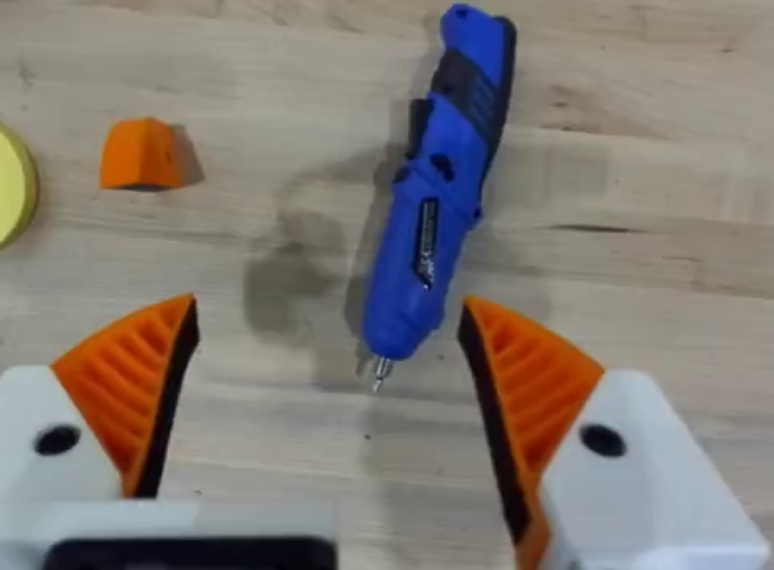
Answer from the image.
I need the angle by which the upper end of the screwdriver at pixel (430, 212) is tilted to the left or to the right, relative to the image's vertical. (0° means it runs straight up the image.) right by 18 deg
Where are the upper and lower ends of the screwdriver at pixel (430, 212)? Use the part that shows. (495, 12) and (372, 391)
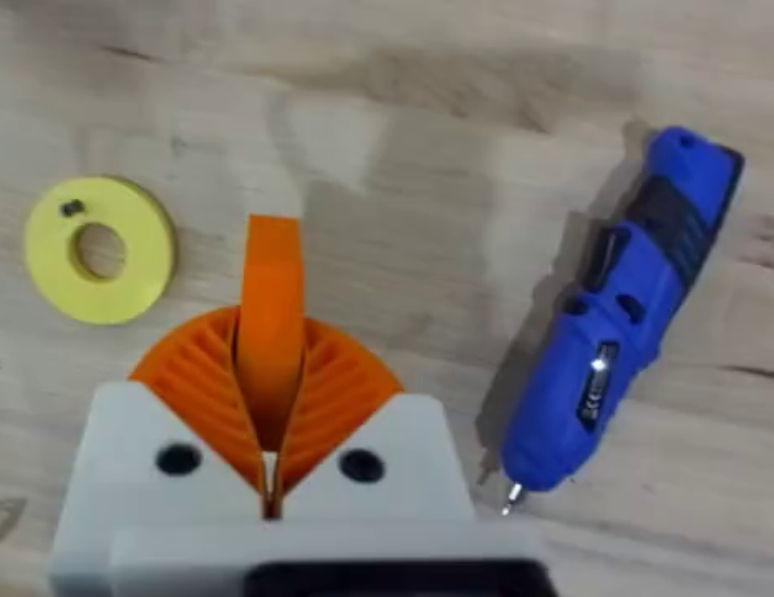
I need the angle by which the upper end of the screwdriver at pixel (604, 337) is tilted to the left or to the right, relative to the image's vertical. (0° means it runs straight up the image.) right by 29 deg
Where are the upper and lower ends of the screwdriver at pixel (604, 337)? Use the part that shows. (716, 137) and (503, 515)
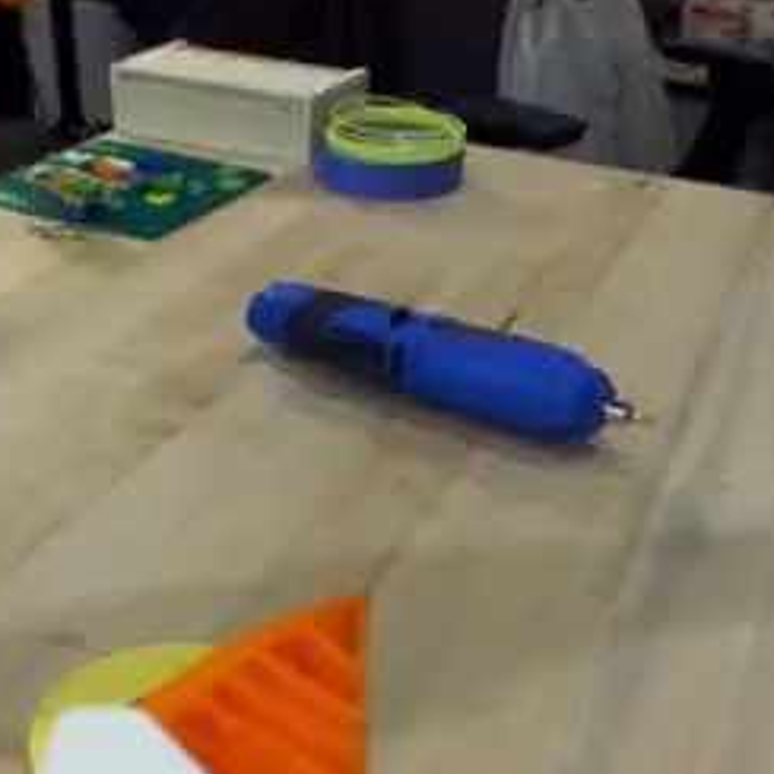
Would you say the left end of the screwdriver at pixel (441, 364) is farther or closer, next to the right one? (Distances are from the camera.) farther
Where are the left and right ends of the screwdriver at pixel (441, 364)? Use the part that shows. (250, 304) and (633, 423)
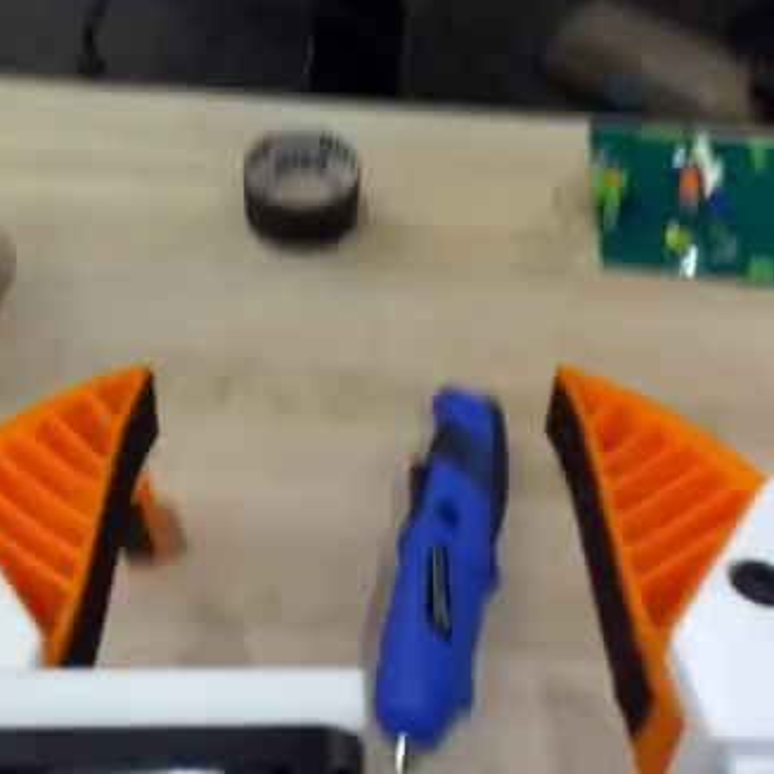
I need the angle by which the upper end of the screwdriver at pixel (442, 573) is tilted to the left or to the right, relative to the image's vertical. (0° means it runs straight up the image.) right by 12 deg
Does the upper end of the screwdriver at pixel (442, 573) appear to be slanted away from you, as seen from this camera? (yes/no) yes
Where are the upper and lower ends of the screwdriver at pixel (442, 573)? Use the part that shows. (479, 393) and (401, 773)
